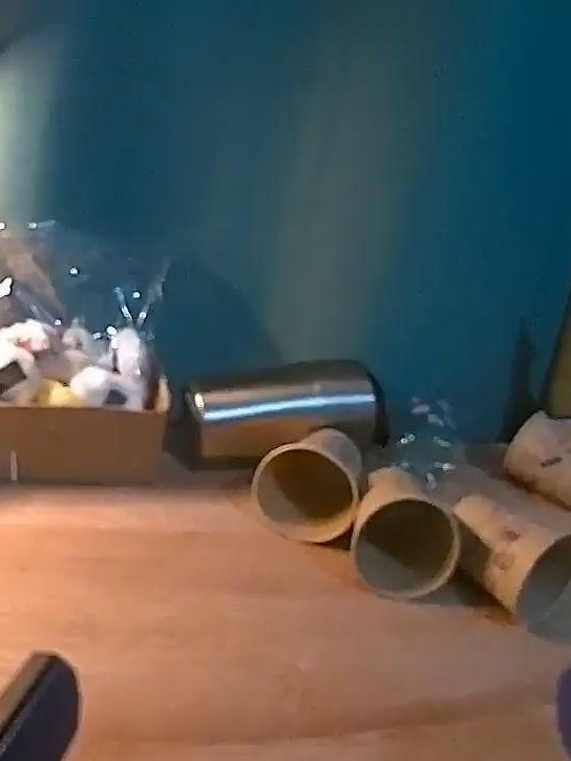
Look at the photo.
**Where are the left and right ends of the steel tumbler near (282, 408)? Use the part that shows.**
(182, 432) and (382, 385)

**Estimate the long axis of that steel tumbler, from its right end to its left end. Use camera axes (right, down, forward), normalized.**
(-0.91, 0.20, -0.36)

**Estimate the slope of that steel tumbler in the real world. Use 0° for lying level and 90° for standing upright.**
13°

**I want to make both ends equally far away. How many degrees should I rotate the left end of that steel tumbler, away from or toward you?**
Turn it away from me by 21°

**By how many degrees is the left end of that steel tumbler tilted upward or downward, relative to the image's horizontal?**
Down by 13°

